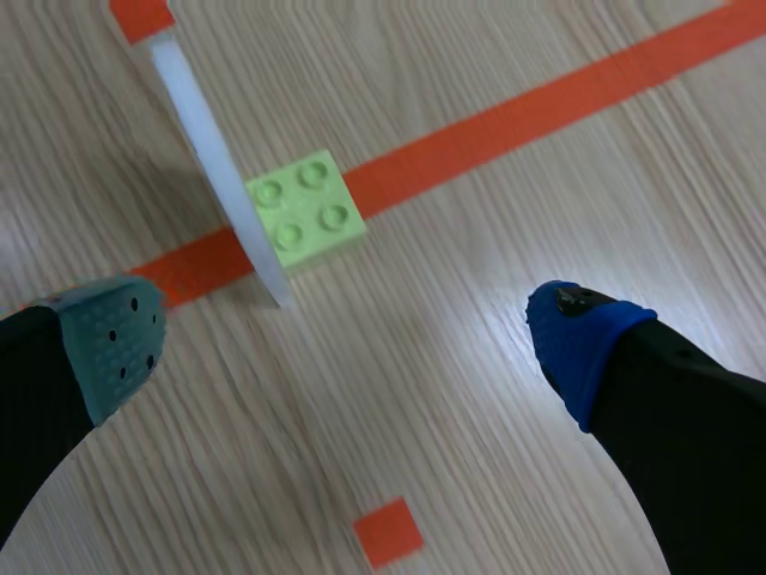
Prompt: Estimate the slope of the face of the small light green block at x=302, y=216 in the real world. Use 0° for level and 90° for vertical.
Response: 4 deg

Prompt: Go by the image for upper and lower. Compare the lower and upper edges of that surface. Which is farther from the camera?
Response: upper

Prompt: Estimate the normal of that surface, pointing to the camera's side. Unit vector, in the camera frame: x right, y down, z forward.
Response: x=0.12, y=-0.10, z=-0.99

